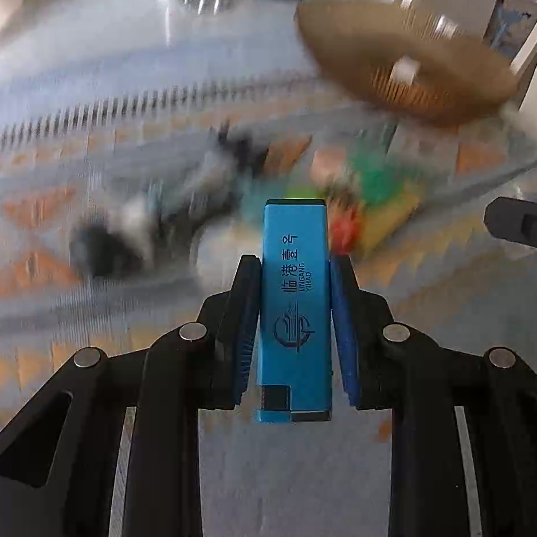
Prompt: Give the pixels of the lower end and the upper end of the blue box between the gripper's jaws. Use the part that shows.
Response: x=297, y=422 and x=297, y=199

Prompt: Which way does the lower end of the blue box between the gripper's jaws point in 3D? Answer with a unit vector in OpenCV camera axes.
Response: [-0.04, 0.93, -0.37]

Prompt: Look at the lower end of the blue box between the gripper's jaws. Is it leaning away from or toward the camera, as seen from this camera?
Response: toward the camera

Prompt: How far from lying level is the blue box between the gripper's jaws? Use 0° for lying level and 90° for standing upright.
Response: 8 degrees

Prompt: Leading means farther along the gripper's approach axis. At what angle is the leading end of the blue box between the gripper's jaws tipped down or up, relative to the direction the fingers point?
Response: up by 38 degrees

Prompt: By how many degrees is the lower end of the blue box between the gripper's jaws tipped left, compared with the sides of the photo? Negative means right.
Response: 0

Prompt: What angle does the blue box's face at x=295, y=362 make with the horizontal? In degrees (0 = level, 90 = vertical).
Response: 14 degrees

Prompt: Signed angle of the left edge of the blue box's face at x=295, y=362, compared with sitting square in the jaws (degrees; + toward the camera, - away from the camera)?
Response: 0

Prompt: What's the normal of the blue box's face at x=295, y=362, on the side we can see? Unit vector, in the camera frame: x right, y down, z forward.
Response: [-0.04, -0.30, -0.95]

